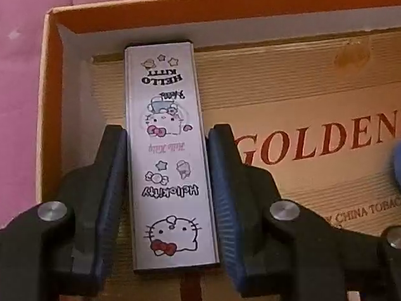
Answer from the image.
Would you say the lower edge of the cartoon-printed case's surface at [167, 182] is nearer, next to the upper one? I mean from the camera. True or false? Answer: true
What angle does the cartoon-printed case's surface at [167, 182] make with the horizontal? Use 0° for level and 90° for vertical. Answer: 3 degrees
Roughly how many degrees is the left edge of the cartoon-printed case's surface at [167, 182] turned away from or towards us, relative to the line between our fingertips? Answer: 4 degrees away
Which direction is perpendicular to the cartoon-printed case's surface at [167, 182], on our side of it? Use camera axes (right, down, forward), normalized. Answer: [0.02, -0.29, -0.96]
